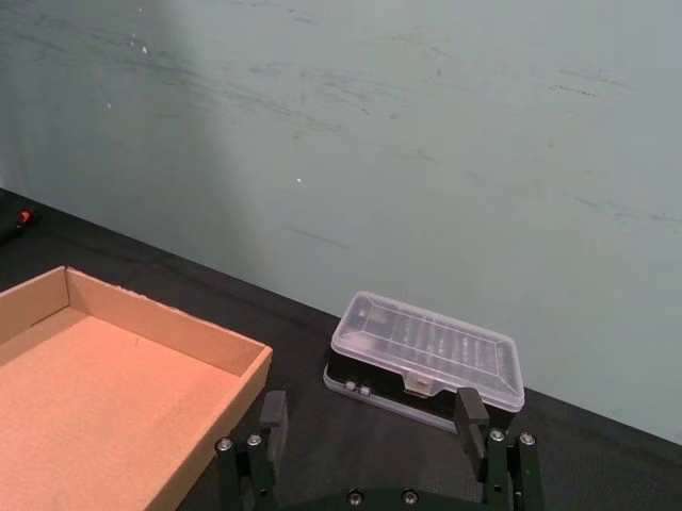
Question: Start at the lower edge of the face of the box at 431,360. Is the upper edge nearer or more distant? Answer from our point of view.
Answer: More distant.

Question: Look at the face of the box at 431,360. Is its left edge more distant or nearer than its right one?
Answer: Nearer.

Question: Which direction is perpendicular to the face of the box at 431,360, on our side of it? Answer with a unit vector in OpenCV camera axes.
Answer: x=0.21, y=-0.85, z=-0.48

